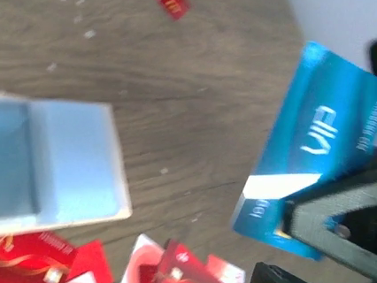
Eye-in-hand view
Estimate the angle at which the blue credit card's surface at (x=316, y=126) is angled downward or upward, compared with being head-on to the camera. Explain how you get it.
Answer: Normal (right, down, forward): [0.40, 0.13, -0.91]
Result: 7 degrees down.
